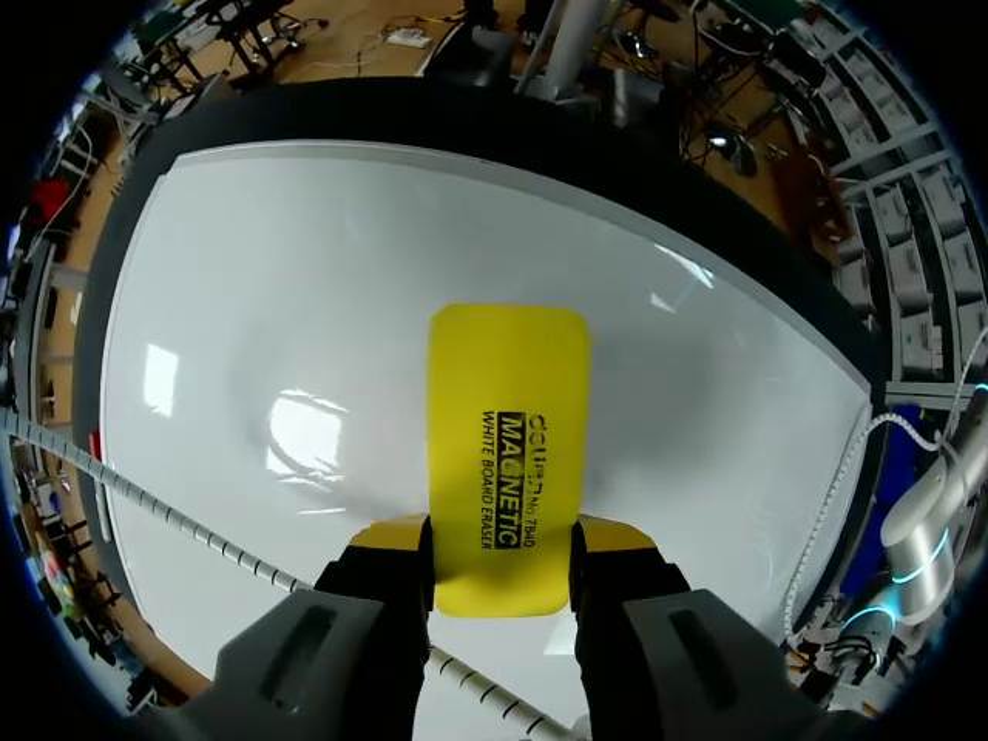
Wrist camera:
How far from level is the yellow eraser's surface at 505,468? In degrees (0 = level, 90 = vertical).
3°.
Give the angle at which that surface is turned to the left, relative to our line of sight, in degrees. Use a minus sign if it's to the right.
-4
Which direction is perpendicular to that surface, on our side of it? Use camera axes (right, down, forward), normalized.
(0.04, -0.05, -1.00)
